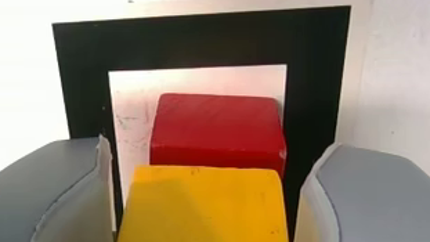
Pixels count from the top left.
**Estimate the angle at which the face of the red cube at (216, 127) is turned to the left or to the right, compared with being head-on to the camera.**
7° to the right

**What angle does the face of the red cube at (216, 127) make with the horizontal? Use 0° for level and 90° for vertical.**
88°

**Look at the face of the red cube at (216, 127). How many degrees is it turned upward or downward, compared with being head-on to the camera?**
62° upward

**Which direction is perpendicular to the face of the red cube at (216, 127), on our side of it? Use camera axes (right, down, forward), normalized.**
[0.06, -0.89, -0.46]

